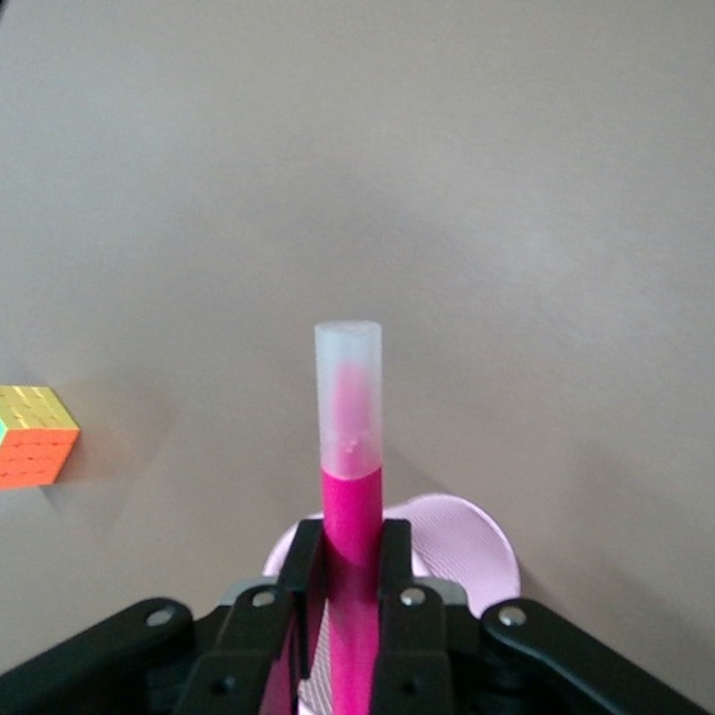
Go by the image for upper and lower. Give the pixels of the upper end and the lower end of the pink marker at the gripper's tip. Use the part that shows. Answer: (351, 322) and (355, 714)
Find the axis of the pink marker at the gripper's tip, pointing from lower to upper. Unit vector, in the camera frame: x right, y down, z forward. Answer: [-0.01, -0.97, -0.25]
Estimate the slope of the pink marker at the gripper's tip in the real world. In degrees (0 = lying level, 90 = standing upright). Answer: 17 deg
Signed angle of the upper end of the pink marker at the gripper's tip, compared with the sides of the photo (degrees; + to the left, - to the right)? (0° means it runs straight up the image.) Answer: 1
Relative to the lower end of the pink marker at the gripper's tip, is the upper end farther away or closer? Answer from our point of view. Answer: Closer
